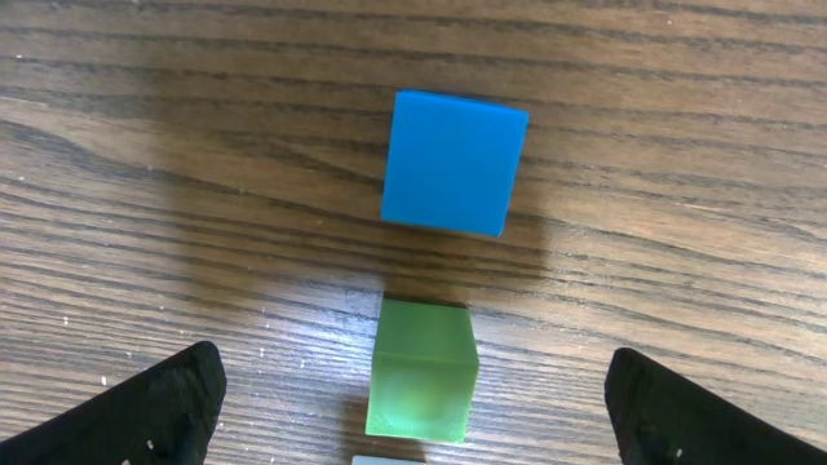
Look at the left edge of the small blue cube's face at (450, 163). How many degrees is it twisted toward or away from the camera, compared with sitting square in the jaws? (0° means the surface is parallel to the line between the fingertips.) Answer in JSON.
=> {"direction": "away", "degrees": 3}
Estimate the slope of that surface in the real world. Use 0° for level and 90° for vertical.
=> 6°
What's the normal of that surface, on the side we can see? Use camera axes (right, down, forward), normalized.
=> (-0.05, 0.23, -0.97)
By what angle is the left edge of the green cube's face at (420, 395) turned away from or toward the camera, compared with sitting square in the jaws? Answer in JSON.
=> {"direction": "none", "degrees": 0}
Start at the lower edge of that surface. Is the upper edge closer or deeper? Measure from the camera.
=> closer
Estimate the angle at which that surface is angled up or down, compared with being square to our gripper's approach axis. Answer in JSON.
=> {"direction": "up", "degrees": 11}
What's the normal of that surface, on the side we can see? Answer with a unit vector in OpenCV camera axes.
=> (-0.01, 0.28, -0.96)
